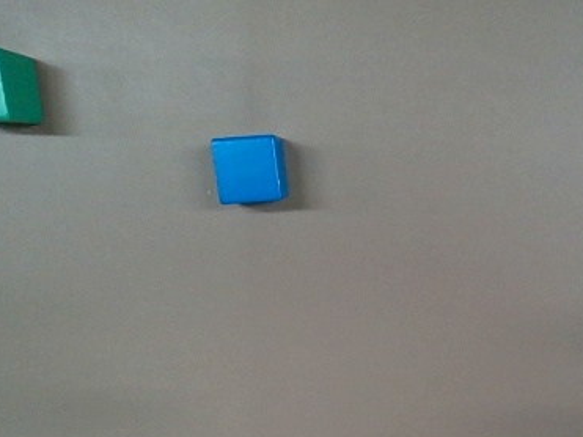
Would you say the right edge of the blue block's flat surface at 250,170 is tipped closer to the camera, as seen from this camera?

Yes

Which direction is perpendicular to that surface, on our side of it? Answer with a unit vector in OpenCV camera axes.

x=-0.15, y=0.14, z=-0.98

